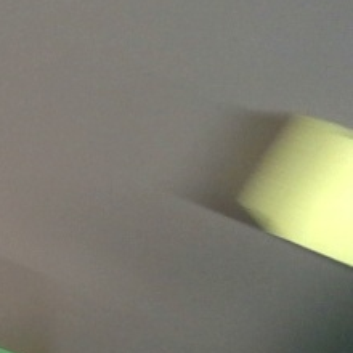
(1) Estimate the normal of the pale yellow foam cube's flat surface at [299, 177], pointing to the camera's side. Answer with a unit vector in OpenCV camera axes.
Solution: [-0.86, -0.41, -0.29]
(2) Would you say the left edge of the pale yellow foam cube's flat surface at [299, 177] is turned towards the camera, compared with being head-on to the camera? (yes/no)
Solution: No
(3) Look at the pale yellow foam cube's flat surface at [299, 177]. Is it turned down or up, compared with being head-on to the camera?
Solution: Up
